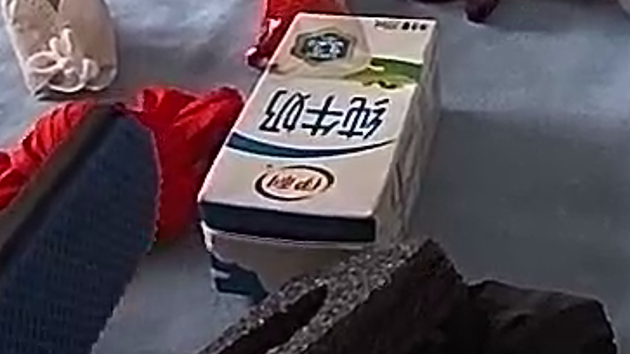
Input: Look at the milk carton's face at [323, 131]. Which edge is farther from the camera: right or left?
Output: the left edge
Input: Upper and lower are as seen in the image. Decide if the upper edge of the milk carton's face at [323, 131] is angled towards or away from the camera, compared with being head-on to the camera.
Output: away from the camera
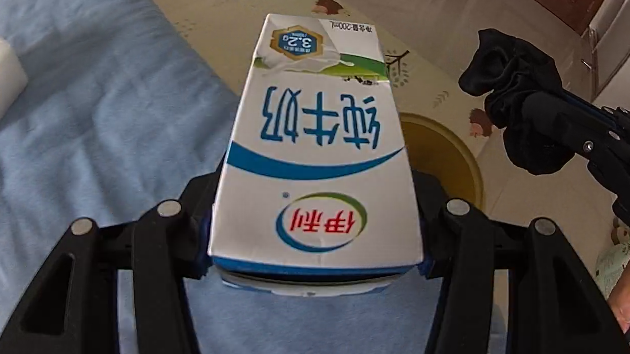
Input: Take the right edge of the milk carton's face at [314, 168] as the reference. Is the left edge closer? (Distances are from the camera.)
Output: yes
